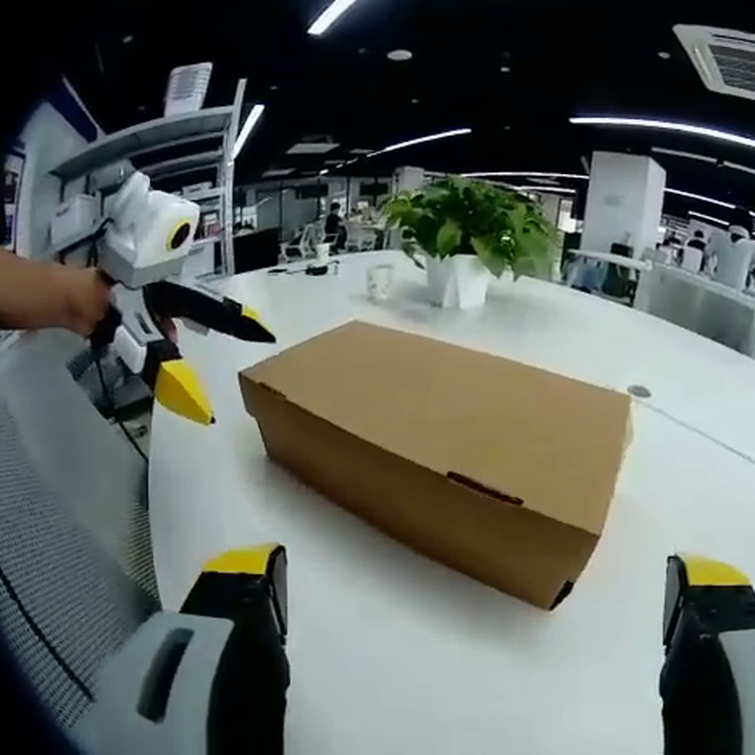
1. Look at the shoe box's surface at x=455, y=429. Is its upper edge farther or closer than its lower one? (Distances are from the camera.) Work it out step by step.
Normal (right, down, forward): (-0.06, -0.89, -0.45)
Result: Farther.
